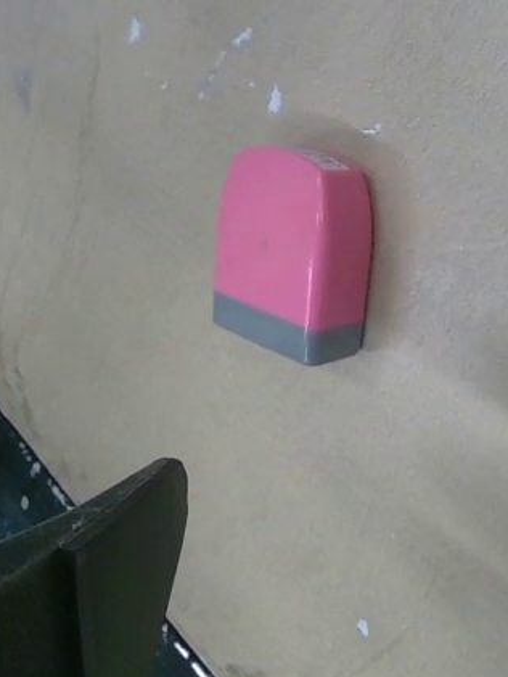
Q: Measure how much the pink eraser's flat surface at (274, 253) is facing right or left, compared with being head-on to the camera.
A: left by 47 degrees
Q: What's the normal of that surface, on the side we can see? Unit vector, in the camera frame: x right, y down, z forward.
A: (-0.75, 0.14, -0.65)
